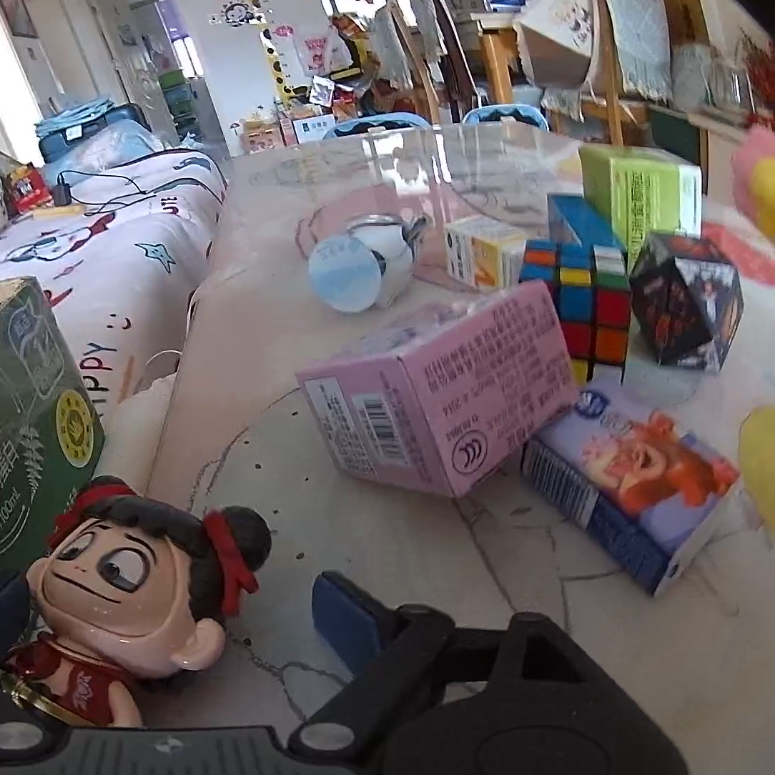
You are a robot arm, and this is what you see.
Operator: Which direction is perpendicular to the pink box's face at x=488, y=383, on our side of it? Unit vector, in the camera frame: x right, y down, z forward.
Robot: [0.54, -0.03, -0.84]
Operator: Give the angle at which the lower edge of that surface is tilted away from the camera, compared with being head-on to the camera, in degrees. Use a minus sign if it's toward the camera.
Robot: -2
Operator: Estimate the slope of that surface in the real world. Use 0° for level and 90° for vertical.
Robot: 63°
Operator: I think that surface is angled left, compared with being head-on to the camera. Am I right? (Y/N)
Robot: N
